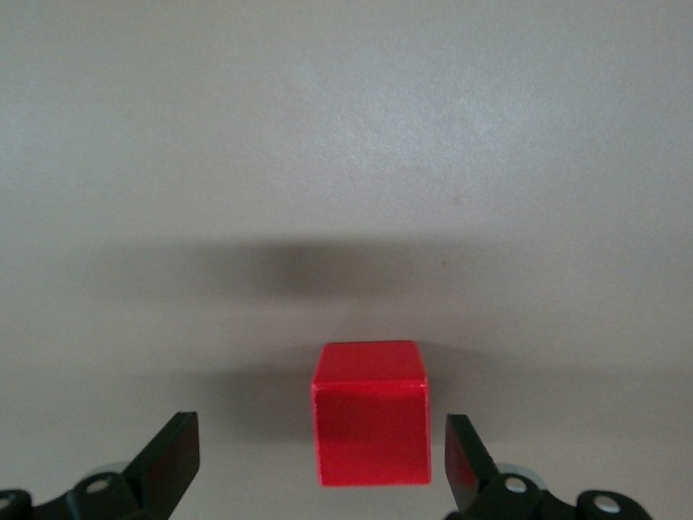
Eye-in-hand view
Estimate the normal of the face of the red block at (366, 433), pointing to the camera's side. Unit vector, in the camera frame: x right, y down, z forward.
x=-0.05, y=0.15, z=-0.99
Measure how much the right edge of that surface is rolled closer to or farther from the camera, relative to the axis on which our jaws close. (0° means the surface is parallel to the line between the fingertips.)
Closer by 2 degrees.
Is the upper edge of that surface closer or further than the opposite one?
Closer.
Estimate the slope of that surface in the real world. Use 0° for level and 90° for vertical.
1 degree.
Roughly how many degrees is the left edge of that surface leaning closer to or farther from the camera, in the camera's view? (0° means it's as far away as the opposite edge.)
Farther by 1 degree.
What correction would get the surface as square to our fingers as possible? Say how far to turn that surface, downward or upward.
Turn it up by 4 degrees.
